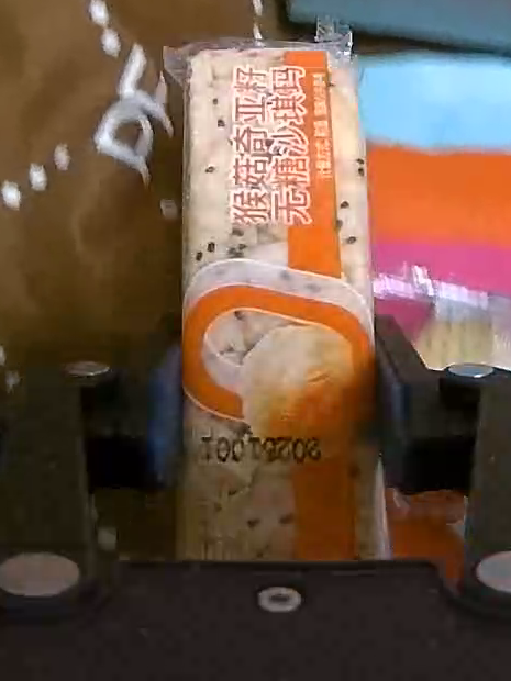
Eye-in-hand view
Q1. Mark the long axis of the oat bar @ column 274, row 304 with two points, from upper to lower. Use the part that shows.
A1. column 269, row 43 and column 280, row 563

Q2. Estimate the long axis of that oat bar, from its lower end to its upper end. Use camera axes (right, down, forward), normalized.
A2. x=-0.01, y=-0.97, z=0.24

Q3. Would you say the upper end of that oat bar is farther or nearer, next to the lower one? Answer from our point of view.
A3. Farther

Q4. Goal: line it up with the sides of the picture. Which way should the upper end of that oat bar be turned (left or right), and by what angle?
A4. Turn it 1° right

